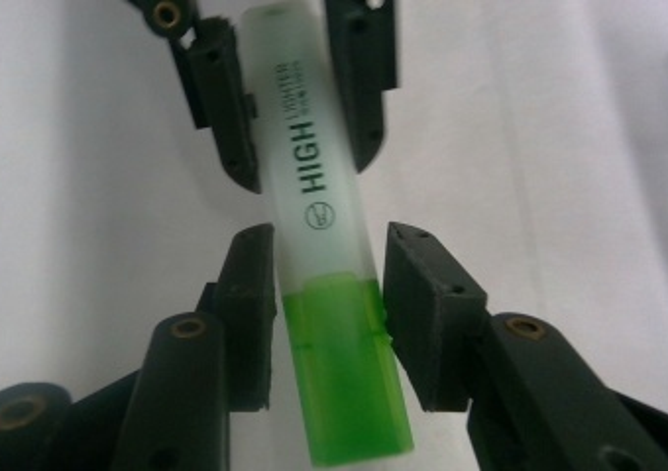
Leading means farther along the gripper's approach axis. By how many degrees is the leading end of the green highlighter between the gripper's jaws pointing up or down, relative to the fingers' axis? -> Up by 62 degrees.
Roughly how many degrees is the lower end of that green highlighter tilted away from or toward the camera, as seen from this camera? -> Toward by 13 degrees.
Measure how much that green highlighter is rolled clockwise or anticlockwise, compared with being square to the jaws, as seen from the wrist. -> Anticlockwise by 12 degrees.
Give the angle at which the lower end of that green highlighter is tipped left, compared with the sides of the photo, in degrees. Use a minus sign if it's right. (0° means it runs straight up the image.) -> -11
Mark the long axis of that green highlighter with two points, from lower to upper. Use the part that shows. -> column 367, row 460 and column 276, row 3
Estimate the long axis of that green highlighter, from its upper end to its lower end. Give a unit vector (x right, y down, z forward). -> [0.20, 0.97, -0.16]
